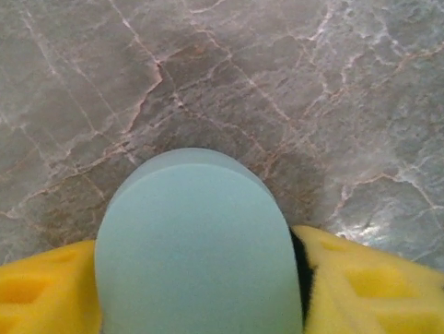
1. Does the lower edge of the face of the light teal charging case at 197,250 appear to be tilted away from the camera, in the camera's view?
Yep.
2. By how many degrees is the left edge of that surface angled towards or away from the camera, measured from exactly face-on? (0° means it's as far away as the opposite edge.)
2° towards the camera.
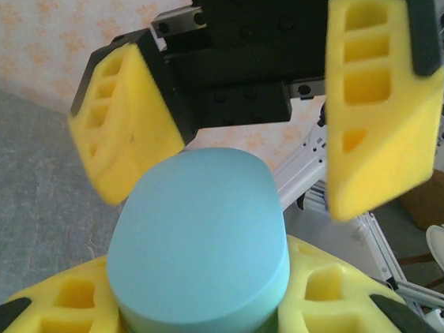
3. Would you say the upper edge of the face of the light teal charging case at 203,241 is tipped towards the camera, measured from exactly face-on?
Nope.
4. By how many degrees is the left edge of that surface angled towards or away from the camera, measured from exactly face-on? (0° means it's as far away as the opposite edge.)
4° away from the camera.
